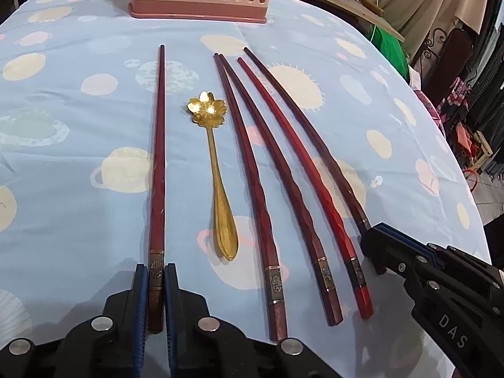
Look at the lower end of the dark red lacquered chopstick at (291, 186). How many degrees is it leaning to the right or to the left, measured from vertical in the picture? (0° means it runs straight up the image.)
Right by 23°.
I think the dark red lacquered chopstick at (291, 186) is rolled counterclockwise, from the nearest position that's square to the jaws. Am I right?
Yes.
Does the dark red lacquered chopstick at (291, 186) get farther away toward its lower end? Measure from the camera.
No.
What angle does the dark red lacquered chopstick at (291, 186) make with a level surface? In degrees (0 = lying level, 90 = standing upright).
0°.
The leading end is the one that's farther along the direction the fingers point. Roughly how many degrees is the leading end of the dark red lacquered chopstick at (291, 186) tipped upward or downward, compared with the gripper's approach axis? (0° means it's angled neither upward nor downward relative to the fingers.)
Up by 46°.
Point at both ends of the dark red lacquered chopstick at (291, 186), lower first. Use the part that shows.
(335, 325) and (221, 57)
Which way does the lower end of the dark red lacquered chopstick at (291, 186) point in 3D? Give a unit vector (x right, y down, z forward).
(0.32, 0.85, -0.42)
